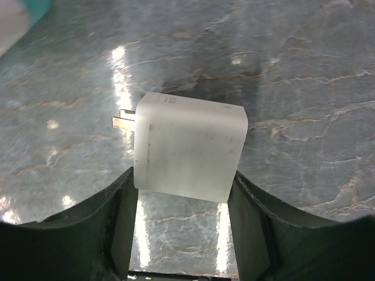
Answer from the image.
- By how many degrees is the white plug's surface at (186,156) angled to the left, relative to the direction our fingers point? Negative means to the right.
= 5
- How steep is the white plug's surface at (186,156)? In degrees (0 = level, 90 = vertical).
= 2 degrees
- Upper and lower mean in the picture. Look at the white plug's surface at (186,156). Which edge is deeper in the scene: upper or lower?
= lower
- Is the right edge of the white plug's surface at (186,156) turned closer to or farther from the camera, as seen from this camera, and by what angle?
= closer by 5 degrees
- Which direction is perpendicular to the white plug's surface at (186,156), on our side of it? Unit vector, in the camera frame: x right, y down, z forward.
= (-0.08, 0.42, -0.90)
